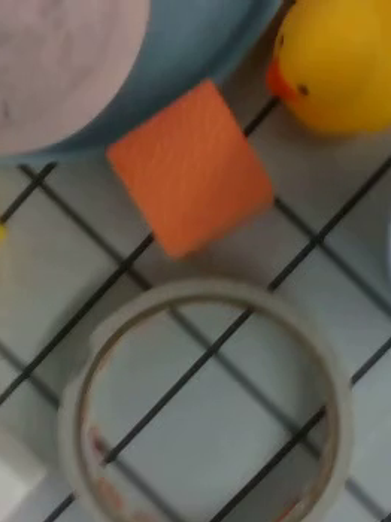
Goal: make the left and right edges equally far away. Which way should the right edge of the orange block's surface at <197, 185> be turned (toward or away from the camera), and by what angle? turn it 2° toward the camera
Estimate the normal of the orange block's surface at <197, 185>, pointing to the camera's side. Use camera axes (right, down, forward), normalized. [0.04, -0.01, -1.00]
